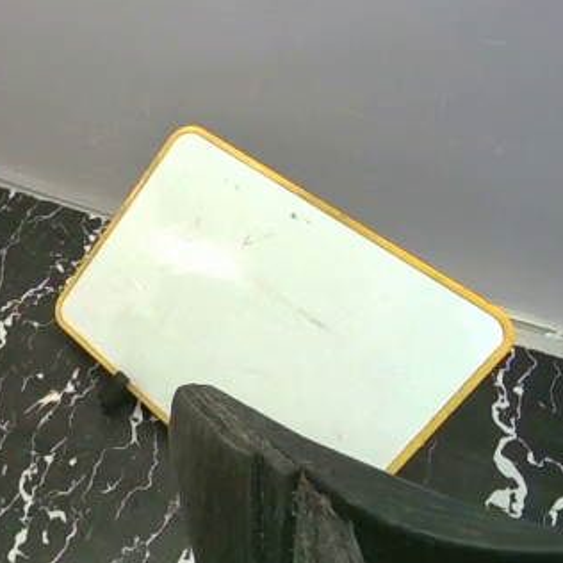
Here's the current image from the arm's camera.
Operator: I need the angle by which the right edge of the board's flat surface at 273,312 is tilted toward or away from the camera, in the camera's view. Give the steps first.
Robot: Normal (right, down, forward): (-0.26, -0.14, -0.96)
Result: 15° toward.
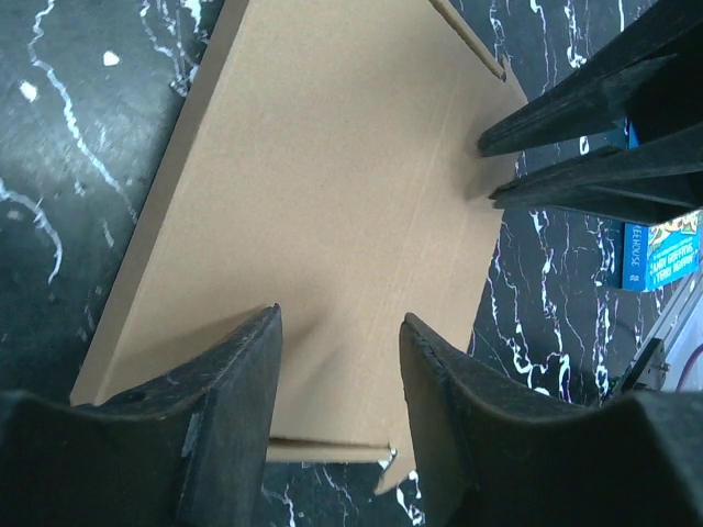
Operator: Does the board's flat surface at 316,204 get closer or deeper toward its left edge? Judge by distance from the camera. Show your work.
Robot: Normal (right, down, forward): (0.63, 0.09, -0.77)
Result: Closer.
